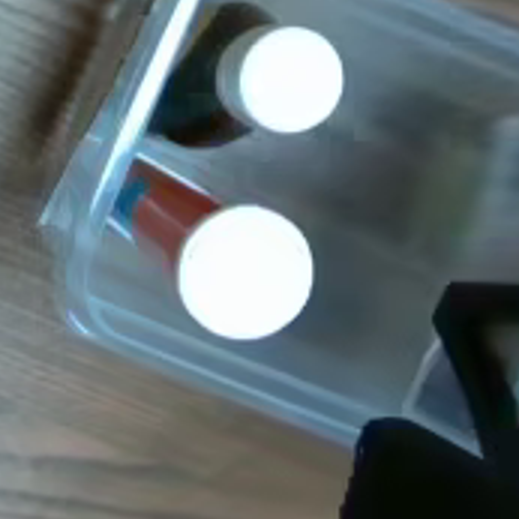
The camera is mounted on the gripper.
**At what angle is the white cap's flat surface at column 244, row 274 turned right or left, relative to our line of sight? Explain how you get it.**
Normal (right, down, forward): [0.34, 0.23, -0.91]
Result: 20° right

